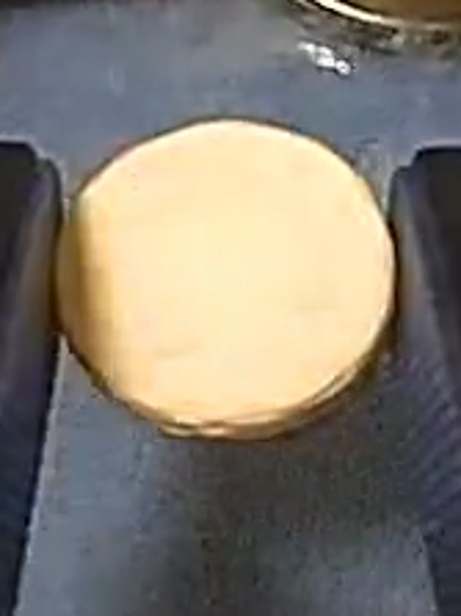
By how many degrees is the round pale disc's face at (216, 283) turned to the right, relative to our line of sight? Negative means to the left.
-7

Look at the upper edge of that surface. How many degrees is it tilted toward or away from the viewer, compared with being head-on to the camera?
27° away from the viewer

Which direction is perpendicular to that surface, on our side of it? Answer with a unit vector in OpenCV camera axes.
(-0.11, -0.43, -0.90)

